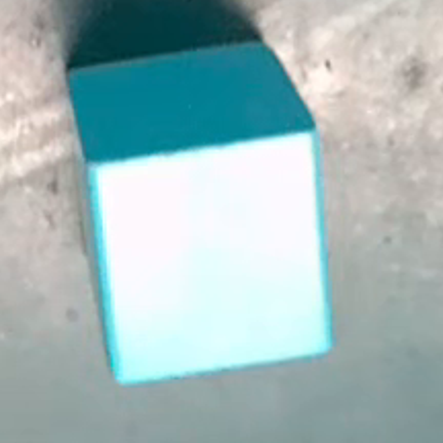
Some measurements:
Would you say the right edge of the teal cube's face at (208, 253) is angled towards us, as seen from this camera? no
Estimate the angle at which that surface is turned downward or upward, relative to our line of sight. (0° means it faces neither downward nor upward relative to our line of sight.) 30 degrees down
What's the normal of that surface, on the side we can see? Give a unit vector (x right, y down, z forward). [0.21, 0.47, -0.85]
